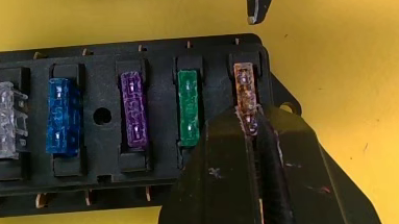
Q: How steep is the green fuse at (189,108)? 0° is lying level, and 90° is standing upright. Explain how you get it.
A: Ends: lower (189,146); upper (188,70)
Axis, upper to lower (right, down, forward): [0.02, 1.00, -0.08]
Up: [-0.03, -0.13, -0.99]
Result: 3 degrees
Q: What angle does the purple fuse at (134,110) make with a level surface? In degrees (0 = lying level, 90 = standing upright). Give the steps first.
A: Ends: lower (139,149); upper (130,71)
Axis, upper to lower (right, down, forward): [0.15, 0.98, -0.16]
Up: [-0.03, -0.13, -0.99]
Result: 1 degree
